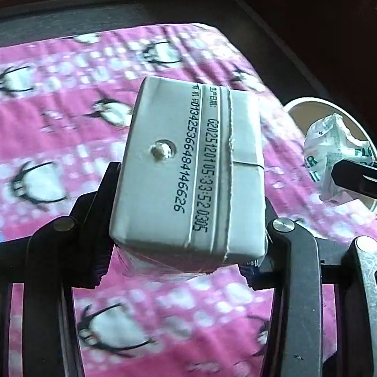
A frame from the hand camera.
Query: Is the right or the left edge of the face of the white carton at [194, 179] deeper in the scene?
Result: the right edge
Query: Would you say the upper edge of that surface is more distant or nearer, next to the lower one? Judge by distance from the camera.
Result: more distant
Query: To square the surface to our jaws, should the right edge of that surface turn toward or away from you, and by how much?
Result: turn it toward me by 5 degrees
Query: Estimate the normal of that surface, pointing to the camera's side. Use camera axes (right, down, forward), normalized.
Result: x=0.15, y=-0.30, z=-0.94
